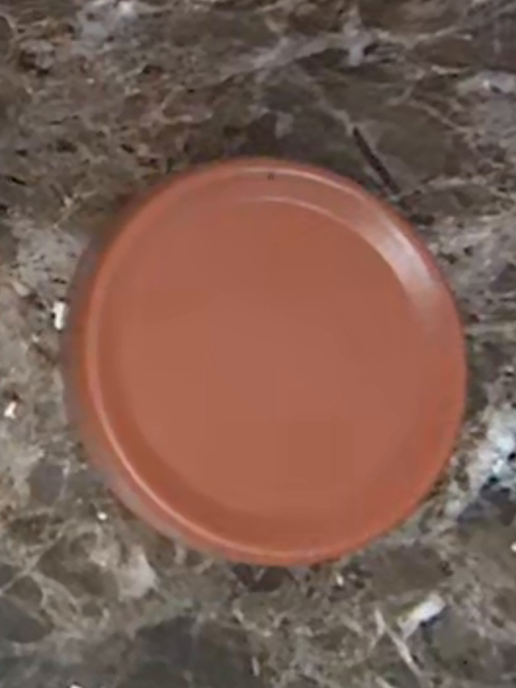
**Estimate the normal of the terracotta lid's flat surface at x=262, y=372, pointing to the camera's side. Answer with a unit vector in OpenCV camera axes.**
(0.27, -0.03, -0.96)

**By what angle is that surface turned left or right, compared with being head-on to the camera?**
right by 16 degrees

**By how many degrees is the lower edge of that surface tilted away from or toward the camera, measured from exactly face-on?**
toward the camera by 1 degree

